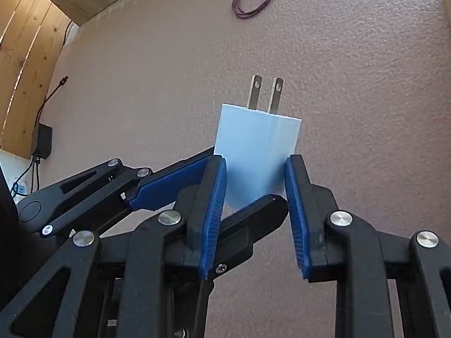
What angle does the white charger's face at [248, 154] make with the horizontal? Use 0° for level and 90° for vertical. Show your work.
Normal (right, down, forward): x=-0.65, y=0.11, z=-0.75
Up: x=-0.58, y=-0.15, z=-0.80
Result: 16 deg.
